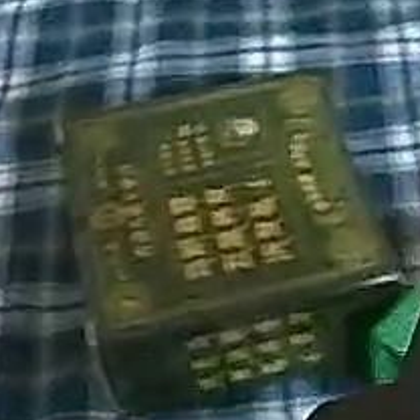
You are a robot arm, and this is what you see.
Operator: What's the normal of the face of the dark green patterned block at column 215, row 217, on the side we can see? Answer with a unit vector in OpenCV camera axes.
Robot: x=-0.13, y=-0.63, z=-0.77
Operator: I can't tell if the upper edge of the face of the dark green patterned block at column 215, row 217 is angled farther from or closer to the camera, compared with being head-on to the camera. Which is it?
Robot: Farther
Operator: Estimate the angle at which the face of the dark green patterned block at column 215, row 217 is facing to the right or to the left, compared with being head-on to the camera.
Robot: 9° left
